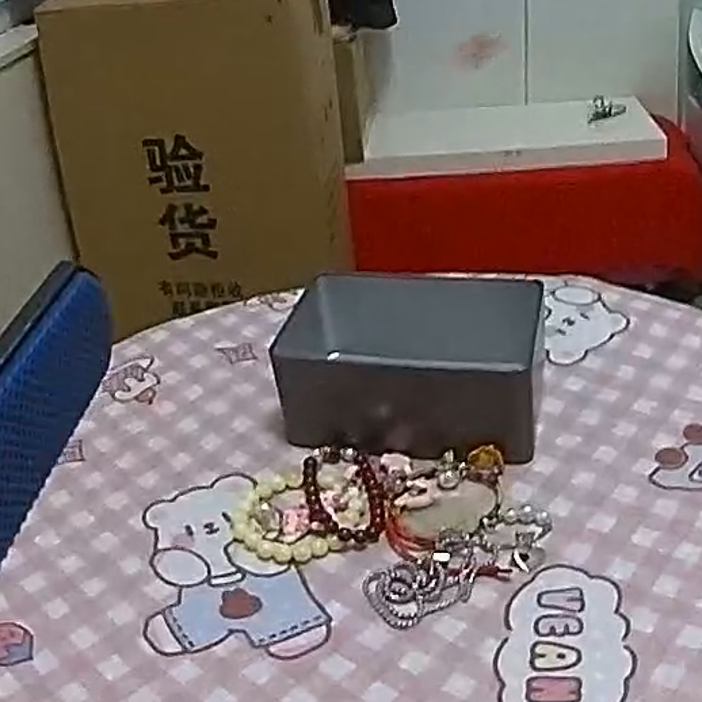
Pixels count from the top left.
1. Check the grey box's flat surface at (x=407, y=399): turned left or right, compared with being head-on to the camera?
left
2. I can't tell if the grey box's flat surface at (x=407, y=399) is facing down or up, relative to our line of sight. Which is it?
down
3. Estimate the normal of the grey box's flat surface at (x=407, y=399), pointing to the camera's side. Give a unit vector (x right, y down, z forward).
(-0.26, 0.56, -0.78)
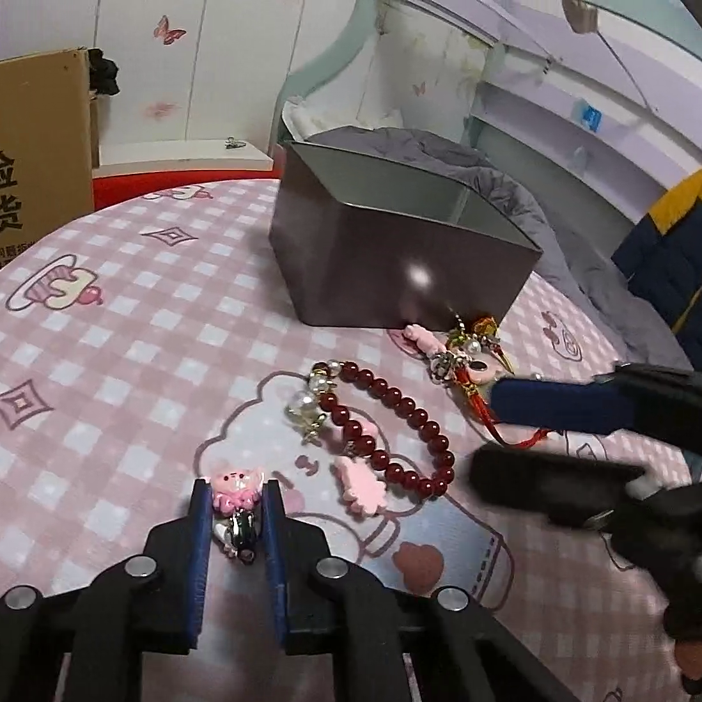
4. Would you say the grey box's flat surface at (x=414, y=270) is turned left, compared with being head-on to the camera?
nope
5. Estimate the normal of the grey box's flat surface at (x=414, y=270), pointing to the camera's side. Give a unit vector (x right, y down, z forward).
(0.31, 0.72, -0.62)
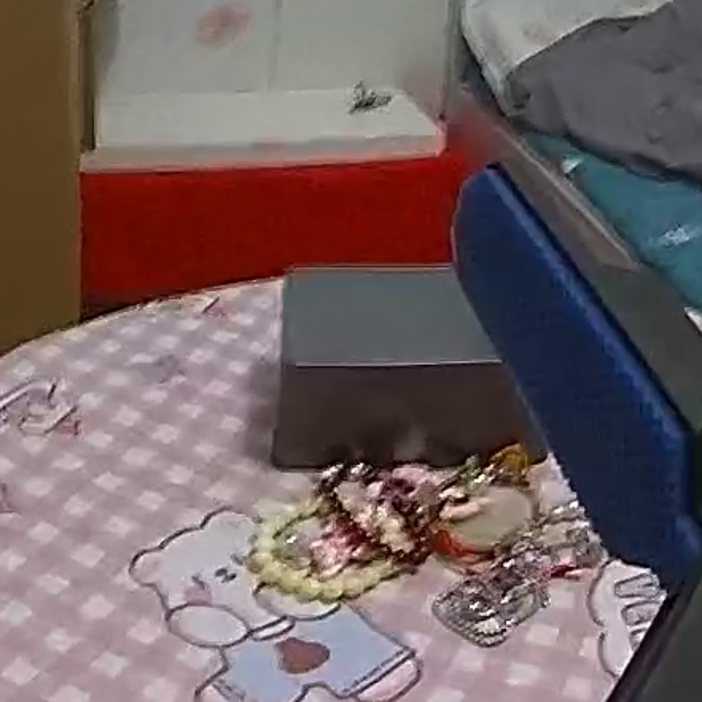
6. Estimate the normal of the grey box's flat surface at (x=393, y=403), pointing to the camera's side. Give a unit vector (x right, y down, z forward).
(0.06, 0.55, -0.83)
